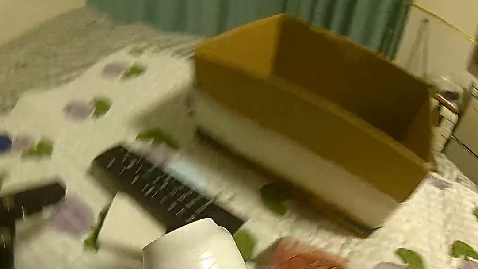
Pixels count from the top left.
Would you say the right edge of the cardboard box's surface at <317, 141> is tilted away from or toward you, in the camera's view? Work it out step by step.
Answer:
Normal (right, down, forward): (-0.50, 0.48, -0.72)
Result: Toward me
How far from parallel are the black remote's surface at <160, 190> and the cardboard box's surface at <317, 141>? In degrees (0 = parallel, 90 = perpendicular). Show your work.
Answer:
Normal (right, down, forward): (0.13, -0.79, -0.60)
Other normal: (-0.50, 0.48, -0.72)
Result: 89°
